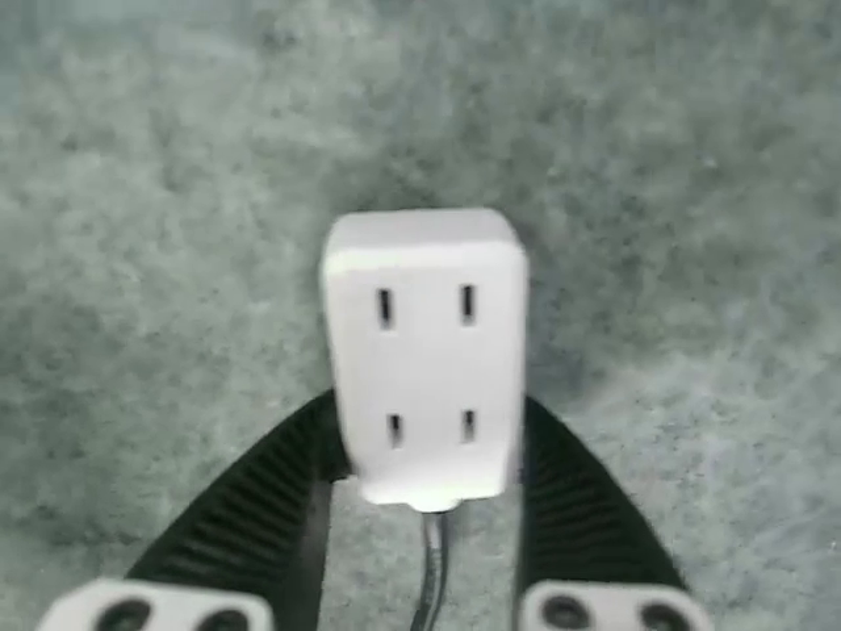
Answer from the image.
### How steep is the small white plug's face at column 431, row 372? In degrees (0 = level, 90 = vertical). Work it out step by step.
Normal (right, down, forward): (0.00, 0.51, -0.86)
Up: (0.02, 0.52, -0.86)
Result: 1°.

